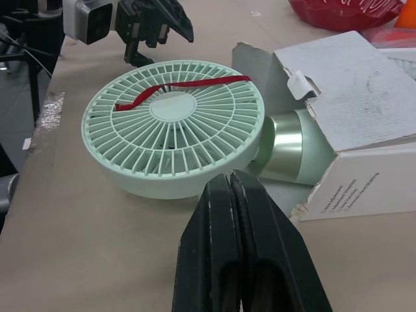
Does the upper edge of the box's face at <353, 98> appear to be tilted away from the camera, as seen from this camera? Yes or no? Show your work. Normal (right, down, forward): [-0.22, -0.68, -0.70]
Result: yes
